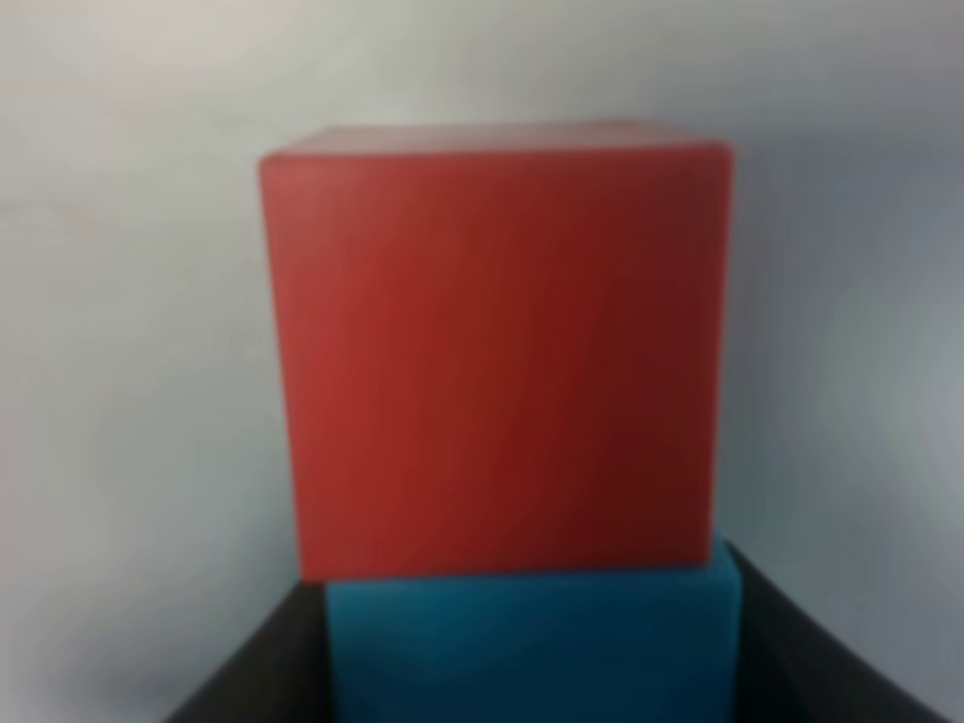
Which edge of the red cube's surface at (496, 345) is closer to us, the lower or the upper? Upper
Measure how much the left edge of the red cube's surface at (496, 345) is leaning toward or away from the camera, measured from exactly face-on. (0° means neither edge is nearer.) 2 deg toward
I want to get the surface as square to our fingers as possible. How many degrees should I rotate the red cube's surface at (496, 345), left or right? Turn it 1 deg right
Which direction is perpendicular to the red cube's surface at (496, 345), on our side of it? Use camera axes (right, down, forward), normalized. [0.02, 0.31, -0.95]
